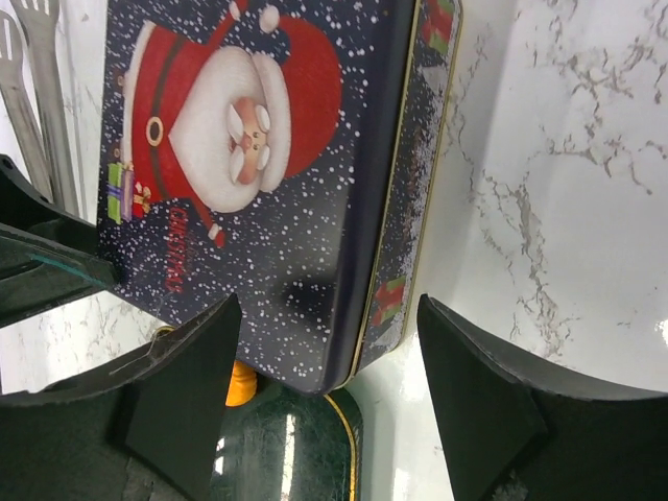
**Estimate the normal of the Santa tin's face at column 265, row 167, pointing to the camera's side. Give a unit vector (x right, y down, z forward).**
[-0.54, 0.11, -0.83]

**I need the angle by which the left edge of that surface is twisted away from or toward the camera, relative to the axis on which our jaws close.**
33 degrees away

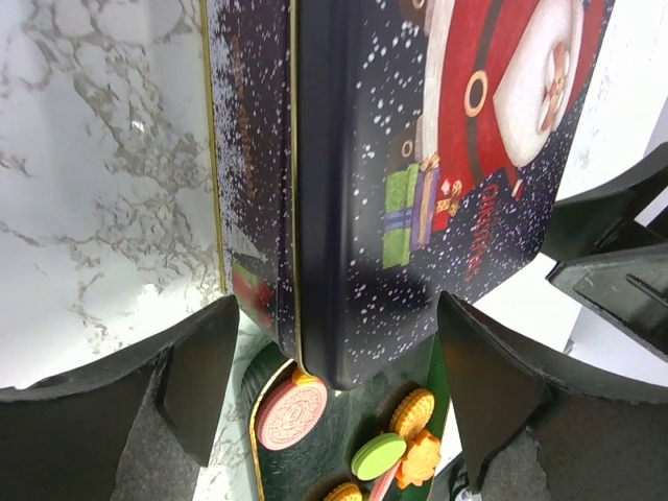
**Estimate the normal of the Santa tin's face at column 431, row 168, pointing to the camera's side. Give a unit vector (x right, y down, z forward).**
[0.69, 0.36, -0.62]

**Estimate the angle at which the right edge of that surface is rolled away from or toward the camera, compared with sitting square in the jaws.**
44 degrees away

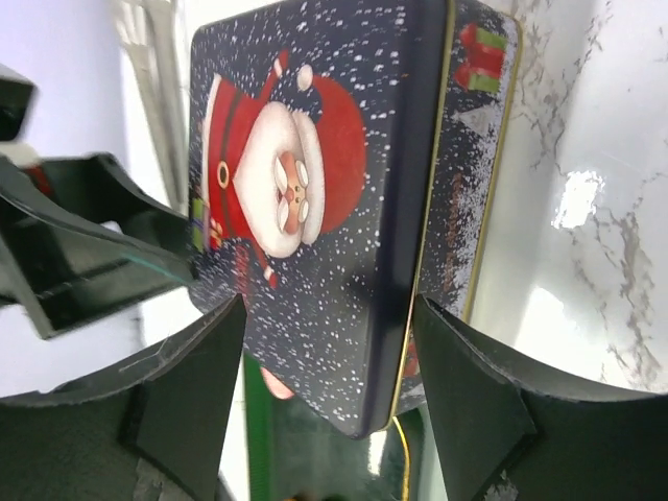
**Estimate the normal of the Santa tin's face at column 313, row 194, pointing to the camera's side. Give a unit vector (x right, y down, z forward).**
[-0.76, 0.11, -0.64]

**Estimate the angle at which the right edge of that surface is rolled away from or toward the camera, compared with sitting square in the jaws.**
50 degrees toward

